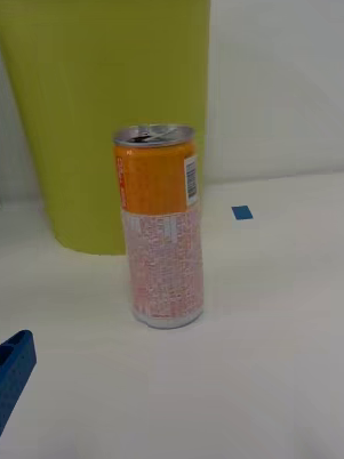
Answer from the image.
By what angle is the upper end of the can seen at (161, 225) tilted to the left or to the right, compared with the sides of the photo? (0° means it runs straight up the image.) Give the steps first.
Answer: Ends: upper (154, 124); lower (169, 328)
Result: 4° left
